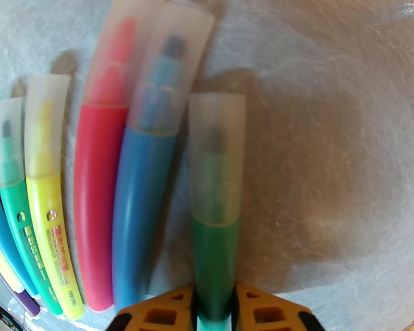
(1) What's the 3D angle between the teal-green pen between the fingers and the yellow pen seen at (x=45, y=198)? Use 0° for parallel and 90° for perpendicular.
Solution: 11°
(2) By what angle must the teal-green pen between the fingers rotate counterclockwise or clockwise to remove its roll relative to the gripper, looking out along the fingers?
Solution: Turn it counterclockwise by 2°
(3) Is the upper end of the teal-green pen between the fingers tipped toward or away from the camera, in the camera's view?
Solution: Toward
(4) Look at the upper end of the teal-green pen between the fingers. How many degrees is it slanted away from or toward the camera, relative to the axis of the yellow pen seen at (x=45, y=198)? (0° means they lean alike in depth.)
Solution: Toward by 5°
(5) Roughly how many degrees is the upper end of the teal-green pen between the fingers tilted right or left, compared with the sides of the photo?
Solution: Right by 2°
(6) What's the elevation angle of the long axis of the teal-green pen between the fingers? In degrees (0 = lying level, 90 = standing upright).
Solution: 1°
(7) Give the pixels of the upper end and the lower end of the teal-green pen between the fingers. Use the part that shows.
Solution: (x=220, y=93) and (x=211, y=330)
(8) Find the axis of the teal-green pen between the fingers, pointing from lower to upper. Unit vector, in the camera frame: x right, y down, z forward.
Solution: x=0.02, y=-0.96, z=-0.29
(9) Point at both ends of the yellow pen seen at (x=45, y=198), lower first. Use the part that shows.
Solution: (x=76, y=319) and (x=52, y=74)
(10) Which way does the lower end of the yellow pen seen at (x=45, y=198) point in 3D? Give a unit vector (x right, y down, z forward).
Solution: x=-0.19, y=0.96, z=0.22
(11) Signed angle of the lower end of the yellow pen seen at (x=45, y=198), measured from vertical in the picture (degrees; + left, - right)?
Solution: -6
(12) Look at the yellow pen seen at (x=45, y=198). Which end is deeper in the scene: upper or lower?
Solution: Lower
